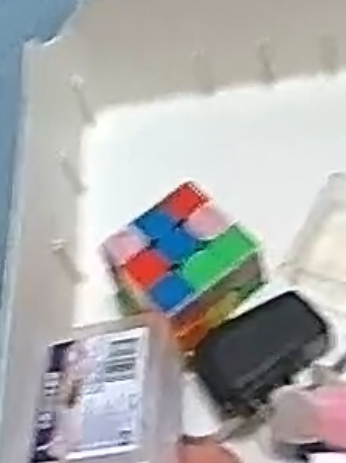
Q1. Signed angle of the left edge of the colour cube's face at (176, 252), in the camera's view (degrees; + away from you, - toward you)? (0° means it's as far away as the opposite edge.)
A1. 10

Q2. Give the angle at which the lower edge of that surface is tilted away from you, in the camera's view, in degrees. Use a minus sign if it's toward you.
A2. -35

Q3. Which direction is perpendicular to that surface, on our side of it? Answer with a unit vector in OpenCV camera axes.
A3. (-0.14, -0.59, -0.79)

